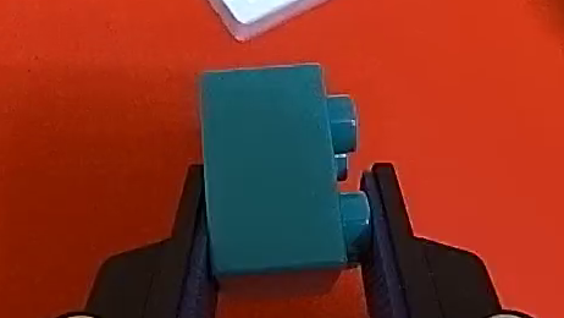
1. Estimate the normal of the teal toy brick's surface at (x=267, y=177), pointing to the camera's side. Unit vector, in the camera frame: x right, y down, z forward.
x=-0.01, y=-0.35, z=-0.94
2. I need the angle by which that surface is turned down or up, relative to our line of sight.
Up by 19 deg.
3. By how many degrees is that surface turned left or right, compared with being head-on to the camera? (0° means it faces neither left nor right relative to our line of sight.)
Left by 2 deg.
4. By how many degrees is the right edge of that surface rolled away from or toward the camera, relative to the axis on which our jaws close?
Toward by 1 deg.
